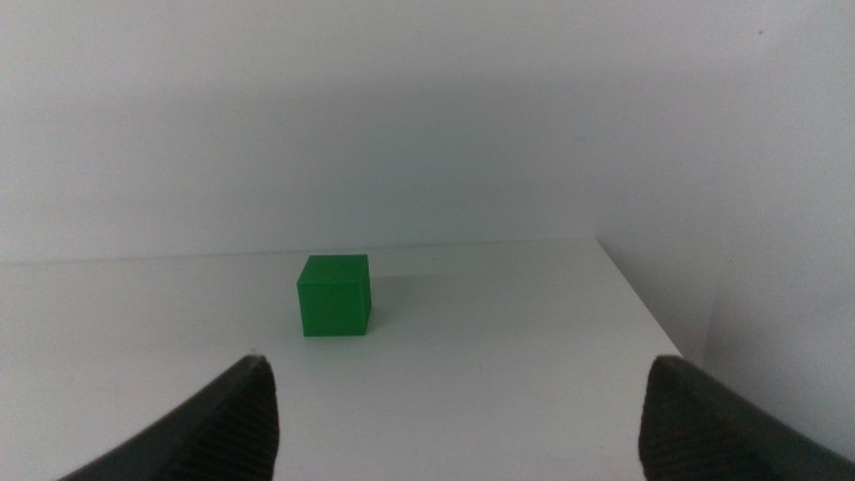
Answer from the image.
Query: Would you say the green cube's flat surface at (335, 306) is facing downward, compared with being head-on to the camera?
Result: yep
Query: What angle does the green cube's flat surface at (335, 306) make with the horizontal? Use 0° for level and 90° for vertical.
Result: 84 degrees
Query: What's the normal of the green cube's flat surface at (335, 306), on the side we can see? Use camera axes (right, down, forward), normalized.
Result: (-0.01, 0.47, -0.88)
